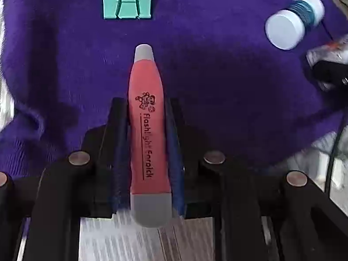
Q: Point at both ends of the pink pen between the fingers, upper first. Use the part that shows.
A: 142,44 and 153,227
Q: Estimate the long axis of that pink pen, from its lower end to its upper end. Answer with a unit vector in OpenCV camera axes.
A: [-0.10, -0.97, 0.24]
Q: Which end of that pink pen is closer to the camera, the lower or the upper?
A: The lower end.
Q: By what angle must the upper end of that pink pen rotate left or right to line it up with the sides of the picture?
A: Turn it 3 degrees right.
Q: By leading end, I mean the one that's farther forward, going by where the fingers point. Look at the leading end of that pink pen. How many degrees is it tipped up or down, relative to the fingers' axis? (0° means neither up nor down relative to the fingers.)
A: 40 degrees up.
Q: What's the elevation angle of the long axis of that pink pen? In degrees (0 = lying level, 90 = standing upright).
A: 3 degrees.
